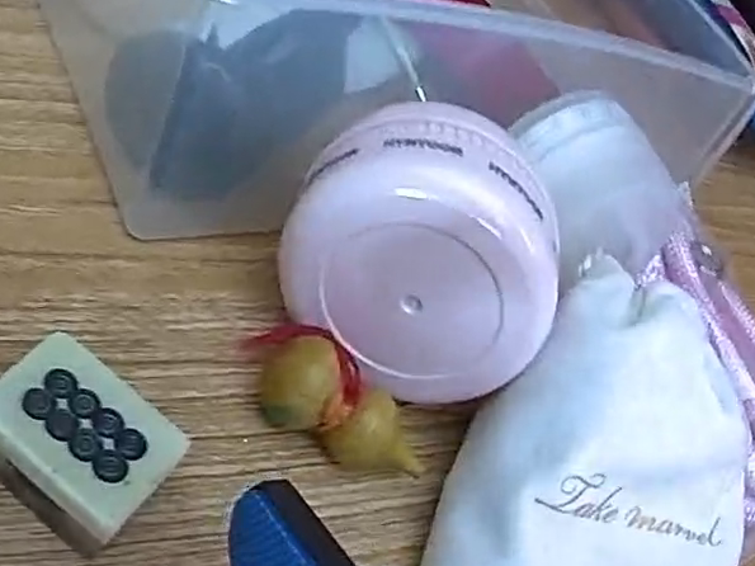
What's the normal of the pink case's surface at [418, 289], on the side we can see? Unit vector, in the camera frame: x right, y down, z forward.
x=-0.20, y=0.61, z=-0.76
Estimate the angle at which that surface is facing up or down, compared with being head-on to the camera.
39 deg down.
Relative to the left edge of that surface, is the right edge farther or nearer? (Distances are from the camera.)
Nearer.
